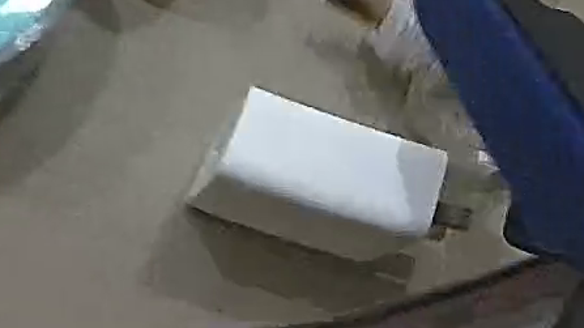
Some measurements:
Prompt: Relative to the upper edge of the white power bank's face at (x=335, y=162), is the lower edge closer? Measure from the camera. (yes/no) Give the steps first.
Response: Normal (right, down, forward): [0.31, -0.25, -0.92]
Result: yes

